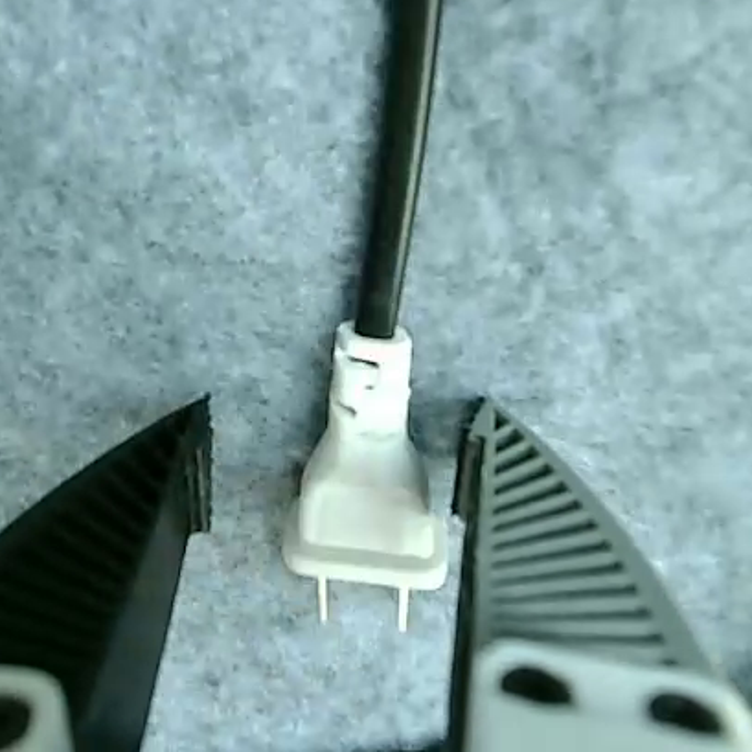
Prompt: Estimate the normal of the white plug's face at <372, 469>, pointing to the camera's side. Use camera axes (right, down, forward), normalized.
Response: (-0.02, 0.48, -0.87)

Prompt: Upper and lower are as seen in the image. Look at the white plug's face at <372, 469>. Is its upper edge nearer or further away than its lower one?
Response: nearer

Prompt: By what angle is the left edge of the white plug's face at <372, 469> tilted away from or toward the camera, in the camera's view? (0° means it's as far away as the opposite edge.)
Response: 2° away from the camera

